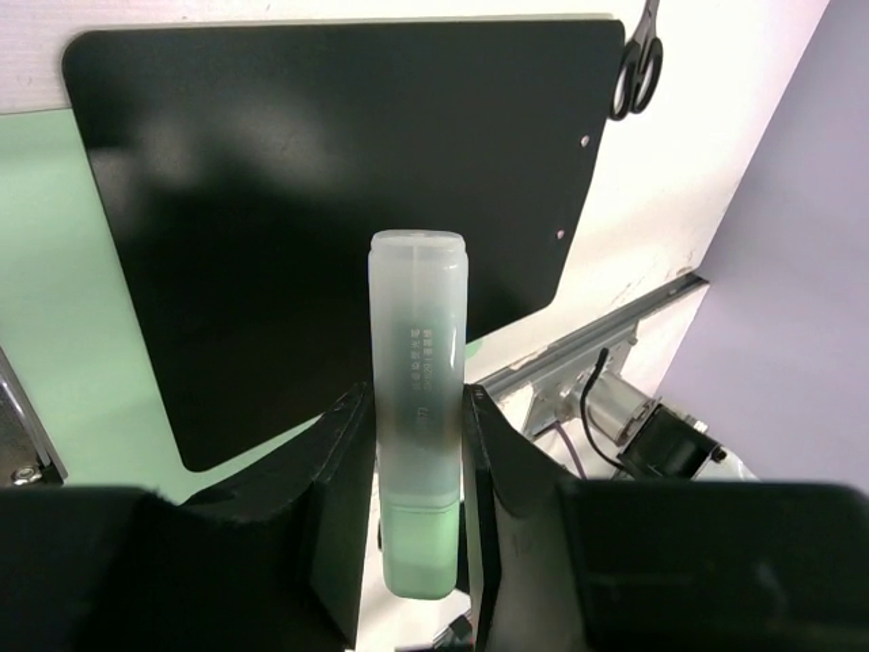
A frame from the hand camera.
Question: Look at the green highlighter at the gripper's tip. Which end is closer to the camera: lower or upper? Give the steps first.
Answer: Ends: upper 423,230; lower 418,599
Axis, lower to upper (right, down, forward): [0.02, -0.92, -0.40]
Result: Upper.

